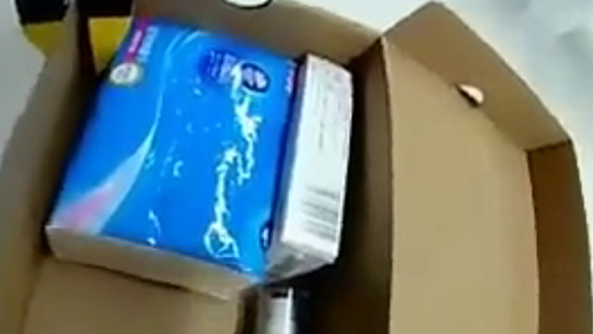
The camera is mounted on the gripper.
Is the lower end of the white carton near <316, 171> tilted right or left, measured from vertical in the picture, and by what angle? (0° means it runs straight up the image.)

Left by 7 degrees

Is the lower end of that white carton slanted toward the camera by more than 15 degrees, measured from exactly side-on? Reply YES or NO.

YES

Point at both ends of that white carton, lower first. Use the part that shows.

<299, 286> and <328, 57>

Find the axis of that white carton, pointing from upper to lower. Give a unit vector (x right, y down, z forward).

[-0.14, 0.85, -0.51]

